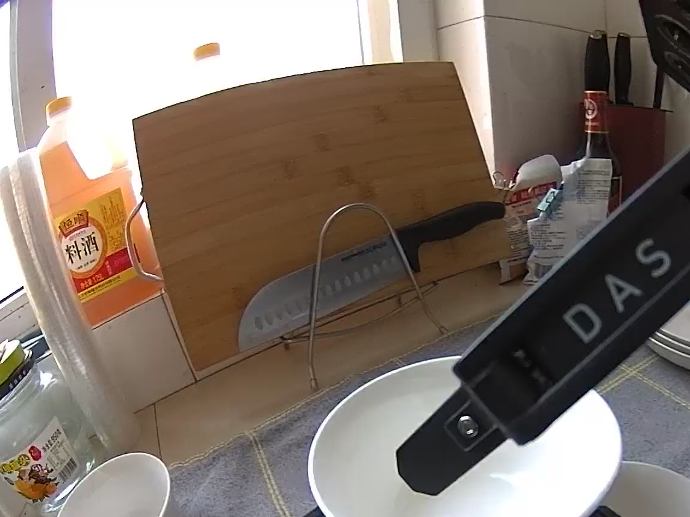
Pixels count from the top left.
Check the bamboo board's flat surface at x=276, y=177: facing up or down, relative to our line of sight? Up
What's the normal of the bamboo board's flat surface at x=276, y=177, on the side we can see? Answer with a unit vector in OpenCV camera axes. (0.28, -0.16, -0.95)
